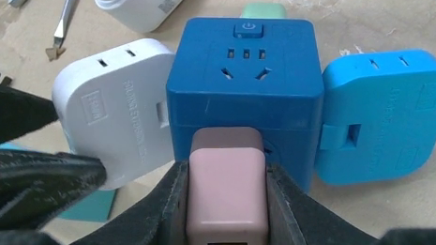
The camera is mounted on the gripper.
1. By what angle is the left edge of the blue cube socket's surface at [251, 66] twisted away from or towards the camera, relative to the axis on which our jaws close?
1 degree away from the camera
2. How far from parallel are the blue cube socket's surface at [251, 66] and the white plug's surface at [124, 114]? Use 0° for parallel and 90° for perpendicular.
85 degrees
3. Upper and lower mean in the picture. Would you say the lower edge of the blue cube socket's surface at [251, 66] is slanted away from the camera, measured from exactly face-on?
No
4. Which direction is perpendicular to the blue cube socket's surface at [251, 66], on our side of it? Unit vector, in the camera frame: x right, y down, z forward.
[-0.04, -0.73, -0.69]
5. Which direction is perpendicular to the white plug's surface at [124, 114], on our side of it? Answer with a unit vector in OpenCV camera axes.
[0.55, 0.49, -0.67]
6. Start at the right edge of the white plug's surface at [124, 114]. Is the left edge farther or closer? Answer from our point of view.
Closer
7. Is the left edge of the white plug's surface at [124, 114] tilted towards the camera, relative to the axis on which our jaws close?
Yes
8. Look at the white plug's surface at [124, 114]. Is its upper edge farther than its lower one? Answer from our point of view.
No
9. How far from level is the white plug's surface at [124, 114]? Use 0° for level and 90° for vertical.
76 degrees
